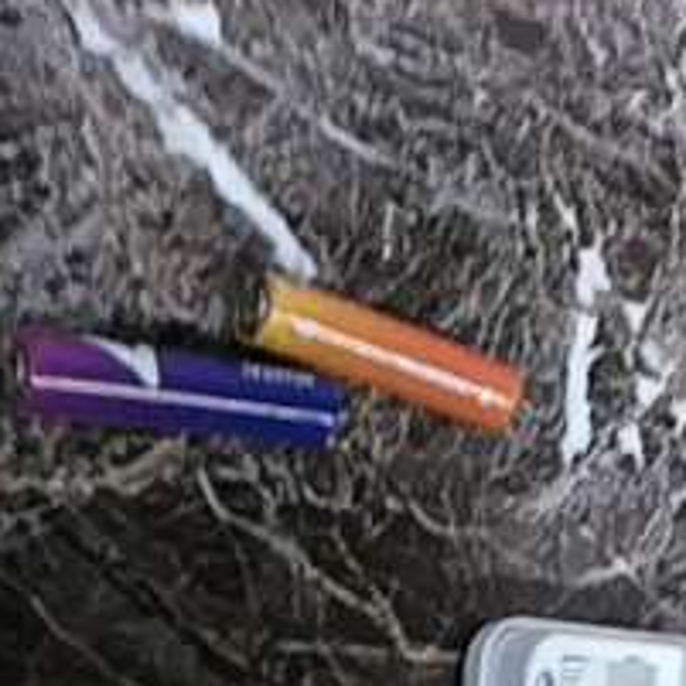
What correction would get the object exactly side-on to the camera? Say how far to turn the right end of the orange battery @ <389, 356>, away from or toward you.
Turn it toward me by 31 degrees.
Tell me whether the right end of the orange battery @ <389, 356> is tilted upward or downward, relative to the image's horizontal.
Down.
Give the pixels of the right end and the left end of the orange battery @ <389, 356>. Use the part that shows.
<517, 406> and <259, 309>
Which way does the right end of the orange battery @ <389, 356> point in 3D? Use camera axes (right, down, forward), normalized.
(0.82, 0.30, 0.48)
